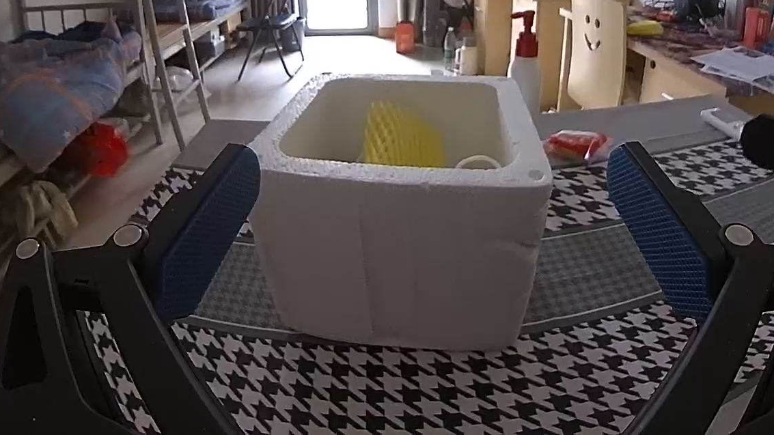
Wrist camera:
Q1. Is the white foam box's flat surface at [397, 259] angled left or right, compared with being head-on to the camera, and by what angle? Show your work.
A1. Normal (right, down, forward): [-0.13, 0.63, -0.77]
Result: left by 9°

